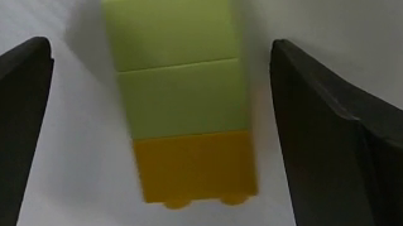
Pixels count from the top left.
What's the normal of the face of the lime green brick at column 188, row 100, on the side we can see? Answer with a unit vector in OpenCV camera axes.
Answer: x=-0.11, y=0.44, z=-0.89
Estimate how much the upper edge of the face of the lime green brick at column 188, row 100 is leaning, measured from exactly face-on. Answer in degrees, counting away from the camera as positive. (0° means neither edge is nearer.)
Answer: -25
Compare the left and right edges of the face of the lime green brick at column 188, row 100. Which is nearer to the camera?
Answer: Right.
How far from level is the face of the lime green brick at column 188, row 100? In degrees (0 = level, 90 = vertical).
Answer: 1°.
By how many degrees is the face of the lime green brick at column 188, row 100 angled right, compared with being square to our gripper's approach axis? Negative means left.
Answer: -11
